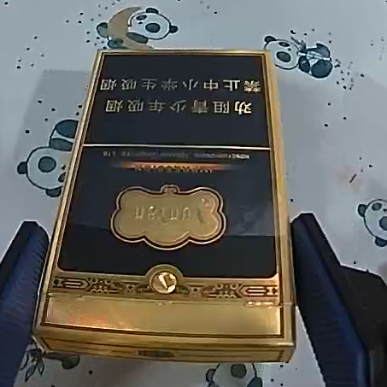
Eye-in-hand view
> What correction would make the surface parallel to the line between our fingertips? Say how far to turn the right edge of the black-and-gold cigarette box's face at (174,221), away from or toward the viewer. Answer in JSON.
{"turn": "away", "degrees": 4}
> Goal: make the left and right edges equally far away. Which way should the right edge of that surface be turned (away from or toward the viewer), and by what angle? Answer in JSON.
{"turn": "away", "degrees": 3}
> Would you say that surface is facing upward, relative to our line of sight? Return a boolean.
true
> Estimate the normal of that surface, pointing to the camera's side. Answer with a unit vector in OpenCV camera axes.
x=-0.01, y=-0.54, z=-0.84
